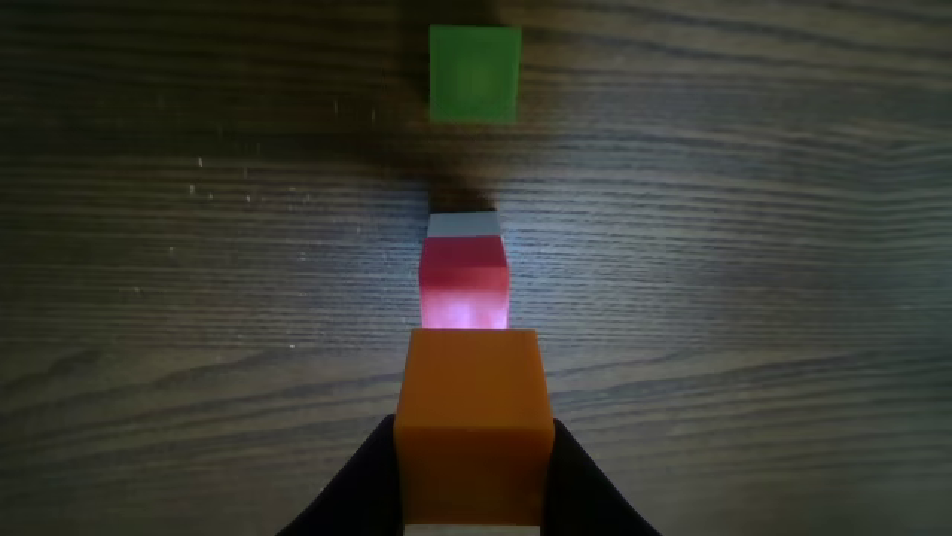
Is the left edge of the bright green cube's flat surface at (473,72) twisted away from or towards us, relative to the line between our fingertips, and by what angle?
6 degrees towards
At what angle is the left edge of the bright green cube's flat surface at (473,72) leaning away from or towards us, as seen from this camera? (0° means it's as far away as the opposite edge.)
3 degrees towards
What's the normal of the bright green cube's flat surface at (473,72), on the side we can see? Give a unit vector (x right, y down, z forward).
(0.06, 0.37, -0.93)
